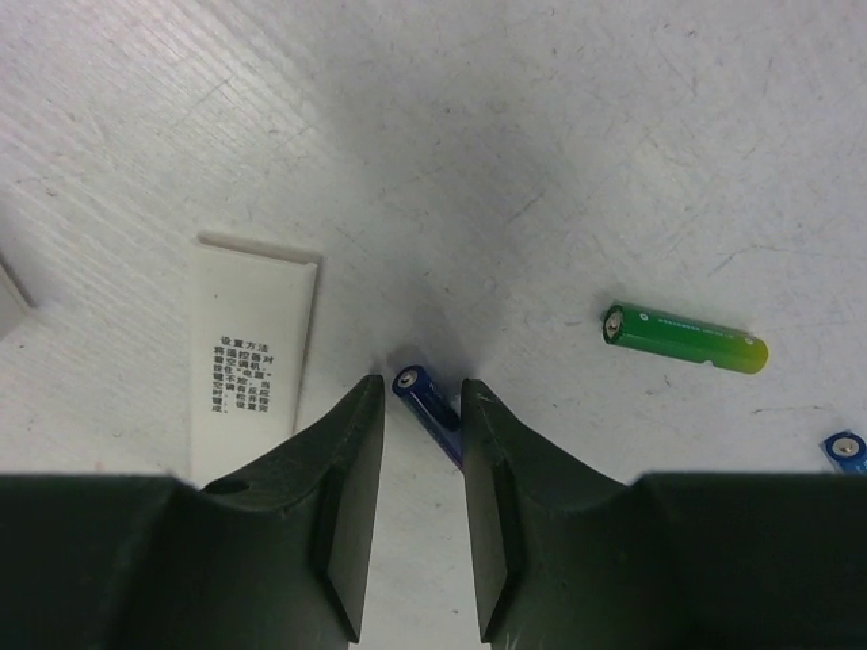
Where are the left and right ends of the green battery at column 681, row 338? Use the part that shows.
column 603, row 321 and column 767, row 357
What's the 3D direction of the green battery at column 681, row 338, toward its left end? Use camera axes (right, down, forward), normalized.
[-0.96, -0.20, -0.17]
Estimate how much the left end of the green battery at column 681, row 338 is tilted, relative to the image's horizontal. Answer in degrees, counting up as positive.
13
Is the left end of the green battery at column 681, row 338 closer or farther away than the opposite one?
closer
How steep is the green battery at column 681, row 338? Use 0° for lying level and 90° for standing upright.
1°
